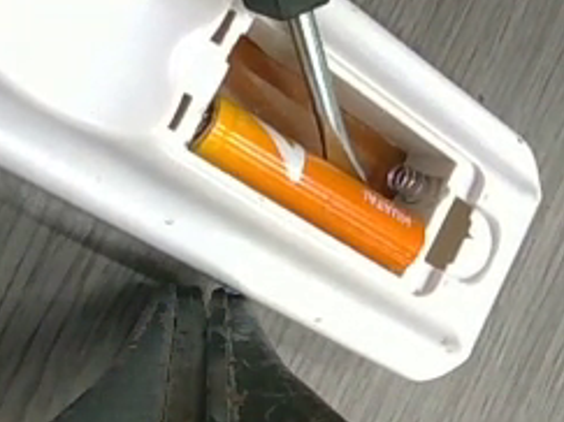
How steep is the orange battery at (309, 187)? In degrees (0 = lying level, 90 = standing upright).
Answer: 2 degrees.
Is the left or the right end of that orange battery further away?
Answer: Right.
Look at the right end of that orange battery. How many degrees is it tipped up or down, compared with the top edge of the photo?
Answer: Down by 32 degrees.
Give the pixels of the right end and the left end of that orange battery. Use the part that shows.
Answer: (417, 256) and (203, 120)
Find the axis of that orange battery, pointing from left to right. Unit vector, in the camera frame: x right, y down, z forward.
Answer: x=0.72, y=0.44, z=0.54
